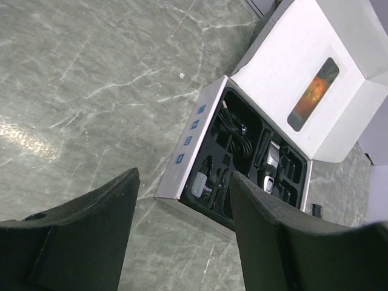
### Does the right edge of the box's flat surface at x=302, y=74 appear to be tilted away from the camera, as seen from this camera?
Yes

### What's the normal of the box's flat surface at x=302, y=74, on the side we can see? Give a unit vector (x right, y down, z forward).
[0.39, 0.23, -0.89]

